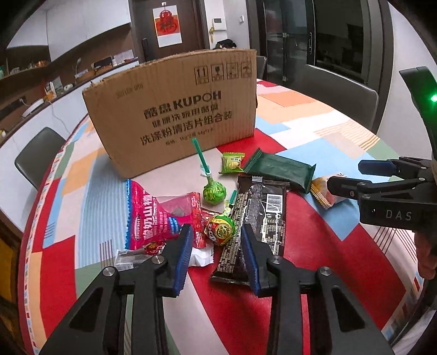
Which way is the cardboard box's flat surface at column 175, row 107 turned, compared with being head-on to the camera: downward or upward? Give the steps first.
Normal (right, down, forward): [0.41, 0.64, -0.65]
Result: Down

